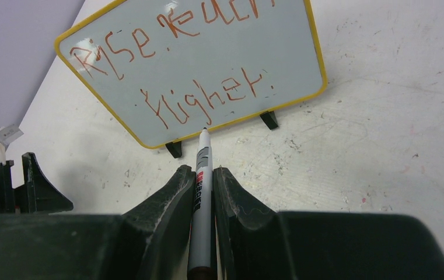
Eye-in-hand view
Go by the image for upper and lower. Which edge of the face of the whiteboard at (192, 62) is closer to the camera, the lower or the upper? Upper
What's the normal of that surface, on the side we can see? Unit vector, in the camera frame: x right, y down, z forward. x=-0.04, y=0.69, z=-0.72
